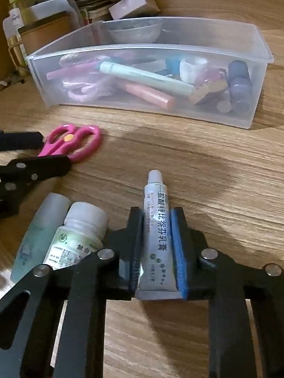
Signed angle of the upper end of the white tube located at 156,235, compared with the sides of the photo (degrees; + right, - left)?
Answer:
-1
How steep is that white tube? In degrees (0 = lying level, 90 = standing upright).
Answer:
10°
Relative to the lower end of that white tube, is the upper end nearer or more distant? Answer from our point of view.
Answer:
More distant
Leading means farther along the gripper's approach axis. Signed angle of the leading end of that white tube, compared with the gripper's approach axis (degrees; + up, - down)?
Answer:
23
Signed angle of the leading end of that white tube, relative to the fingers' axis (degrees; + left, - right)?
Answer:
0
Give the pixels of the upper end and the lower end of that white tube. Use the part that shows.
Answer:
155,170 and 157,299
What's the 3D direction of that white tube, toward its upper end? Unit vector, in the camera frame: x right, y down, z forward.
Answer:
(0.04, -0.70, 0.71)
